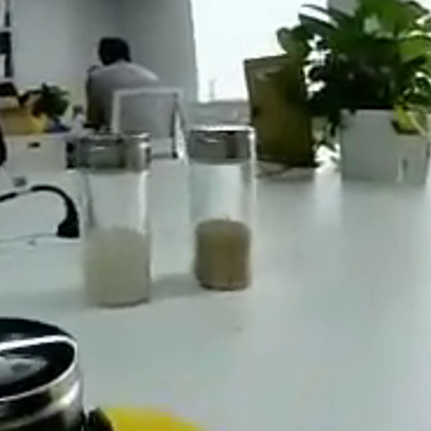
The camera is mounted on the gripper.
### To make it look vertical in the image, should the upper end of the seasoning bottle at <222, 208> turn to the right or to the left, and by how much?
turn it to the right by 1°

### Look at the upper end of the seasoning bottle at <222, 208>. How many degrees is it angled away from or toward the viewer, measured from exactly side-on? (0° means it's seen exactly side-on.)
toward the viewer by 13°

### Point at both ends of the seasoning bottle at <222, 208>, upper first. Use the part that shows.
<218, 126> and <221, 290>

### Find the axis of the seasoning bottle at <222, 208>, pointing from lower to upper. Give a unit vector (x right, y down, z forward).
(-0.02, -0.97, -0.23)

